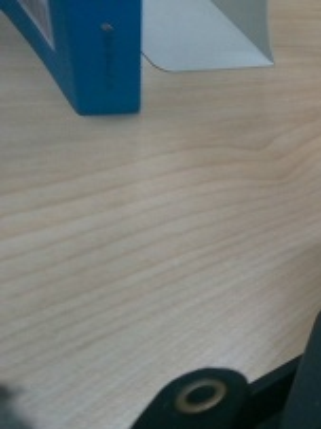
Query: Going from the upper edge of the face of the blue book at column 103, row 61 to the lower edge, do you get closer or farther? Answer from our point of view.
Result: Farther
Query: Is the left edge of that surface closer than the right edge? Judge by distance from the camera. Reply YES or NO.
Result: YES
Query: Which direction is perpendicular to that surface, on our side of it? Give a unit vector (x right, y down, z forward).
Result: [0.34, 0.71, -0.62]
